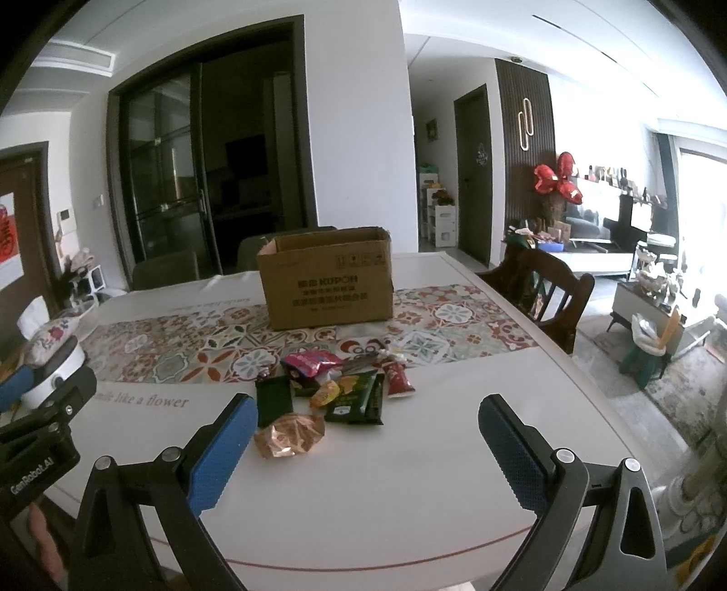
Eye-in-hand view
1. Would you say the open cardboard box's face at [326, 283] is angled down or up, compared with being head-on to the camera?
Down.
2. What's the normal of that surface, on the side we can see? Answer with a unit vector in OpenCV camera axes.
[0.06, 0.42, -0.91]
